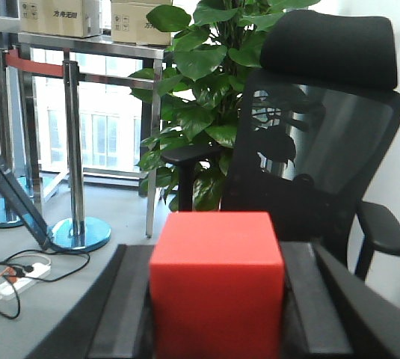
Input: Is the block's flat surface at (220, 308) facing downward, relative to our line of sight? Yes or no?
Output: yes
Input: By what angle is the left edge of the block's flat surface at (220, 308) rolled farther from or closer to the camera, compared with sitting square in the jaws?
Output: 0°
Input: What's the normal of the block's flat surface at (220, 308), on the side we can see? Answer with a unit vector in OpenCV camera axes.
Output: x=-0.03, y=0.36, z=-0.93
